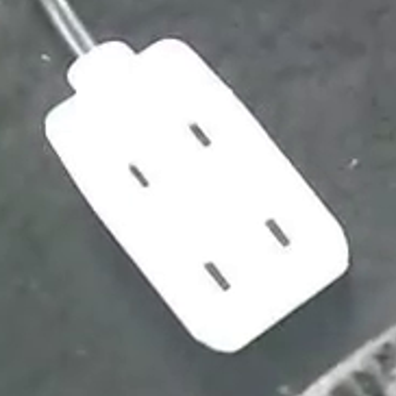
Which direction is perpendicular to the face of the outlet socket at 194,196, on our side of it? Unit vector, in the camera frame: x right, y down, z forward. (-0.20, -0.23, -0.95)
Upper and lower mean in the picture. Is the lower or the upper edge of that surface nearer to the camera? The lower edge.
